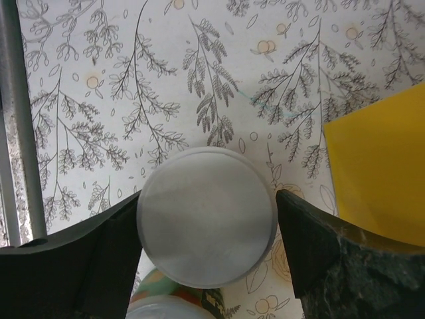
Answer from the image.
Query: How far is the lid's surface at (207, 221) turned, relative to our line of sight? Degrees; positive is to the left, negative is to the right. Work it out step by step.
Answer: Normal (right, down, forward): x=-0.01, y=0.04, z=-1.00
Result: 2
